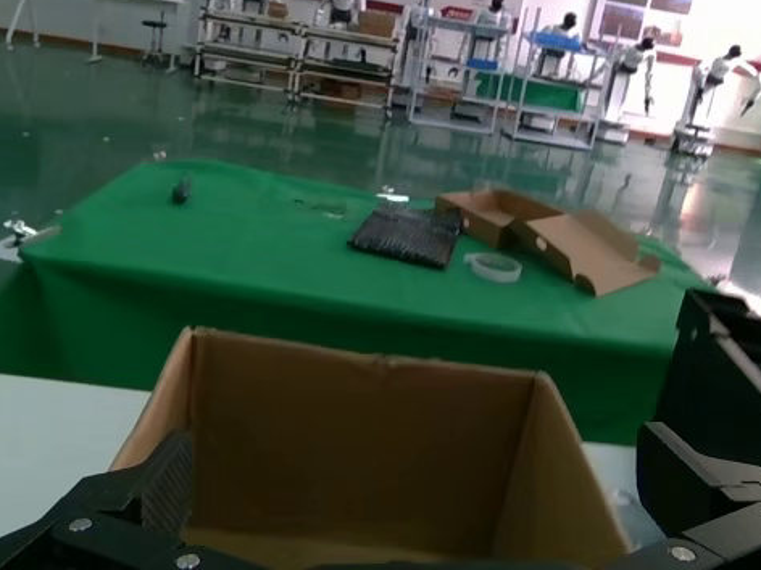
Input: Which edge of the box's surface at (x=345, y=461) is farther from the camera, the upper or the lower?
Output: The lower edge
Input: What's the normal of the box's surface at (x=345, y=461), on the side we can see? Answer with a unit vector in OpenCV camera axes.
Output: [0.01, 0.41, -0.91]
